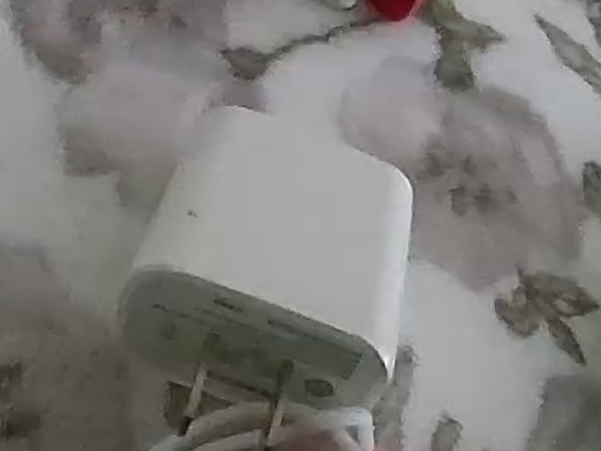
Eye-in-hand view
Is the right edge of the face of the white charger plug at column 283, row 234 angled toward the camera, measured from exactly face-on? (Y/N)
N

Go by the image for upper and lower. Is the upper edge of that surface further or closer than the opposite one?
Further.

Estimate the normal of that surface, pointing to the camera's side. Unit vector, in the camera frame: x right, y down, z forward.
x=0.31, y=-0.62, z=-0.72

